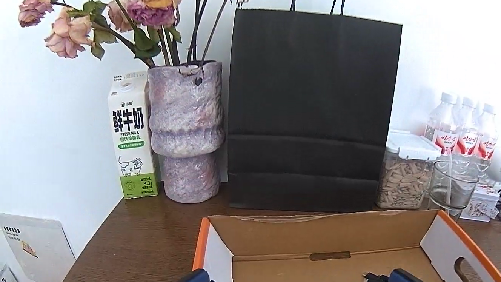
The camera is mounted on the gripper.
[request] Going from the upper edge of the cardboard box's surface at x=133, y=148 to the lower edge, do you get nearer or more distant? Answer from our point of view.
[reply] More distant
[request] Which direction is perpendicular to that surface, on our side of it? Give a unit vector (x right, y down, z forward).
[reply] x=0.16, y=0.29, z=-0.94
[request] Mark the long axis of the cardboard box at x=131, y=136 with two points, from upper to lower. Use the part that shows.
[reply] x=127, y=73 and x=140, y=198
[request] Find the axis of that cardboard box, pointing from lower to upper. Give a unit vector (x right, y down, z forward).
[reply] x=0.02, y=-0.96, z=-0.28
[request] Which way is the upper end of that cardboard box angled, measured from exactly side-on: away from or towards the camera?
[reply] Towards the camera
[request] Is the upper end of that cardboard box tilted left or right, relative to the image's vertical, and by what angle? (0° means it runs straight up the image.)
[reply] 6° left
